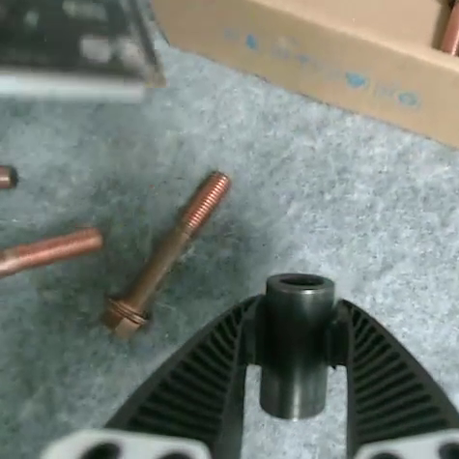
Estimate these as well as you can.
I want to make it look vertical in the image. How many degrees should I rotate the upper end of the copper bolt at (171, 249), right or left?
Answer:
turn it left by 35 degrees
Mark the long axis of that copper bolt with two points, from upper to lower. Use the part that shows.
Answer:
(224, 174) and (112, 332)
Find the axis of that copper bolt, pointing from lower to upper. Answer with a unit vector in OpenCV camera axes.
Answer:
(0.54, -0.82, 0.18)
